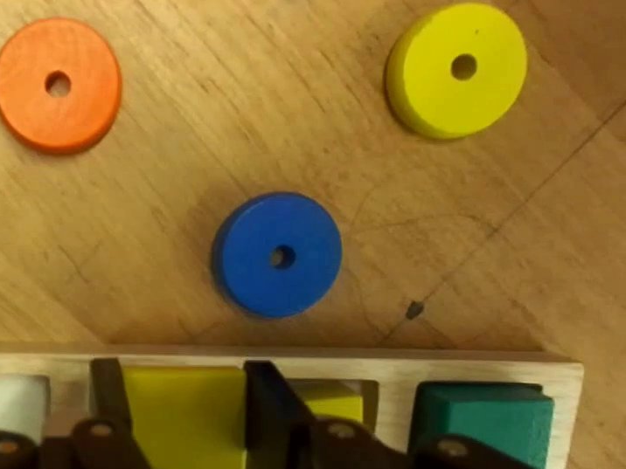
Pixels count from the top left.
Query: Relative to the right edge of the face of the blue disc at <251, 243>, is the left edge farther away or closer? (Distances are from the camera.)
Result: closer
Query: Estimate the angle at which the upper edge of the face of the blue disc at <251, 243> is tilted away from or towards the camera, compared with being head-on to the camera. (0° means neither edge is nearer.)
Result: 4 degrees towards
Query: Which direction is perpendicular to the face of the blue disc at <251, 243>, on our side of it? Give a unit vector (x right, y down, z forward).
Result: [0.35, 0.06, -0.93]
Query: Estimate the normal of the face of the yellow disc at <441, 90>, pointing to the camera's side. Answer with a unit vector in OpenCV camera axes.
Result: [0.37, 0.06, -0.93]
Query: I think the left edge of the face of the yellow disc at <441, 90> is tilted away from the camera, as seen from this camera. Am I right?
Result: no
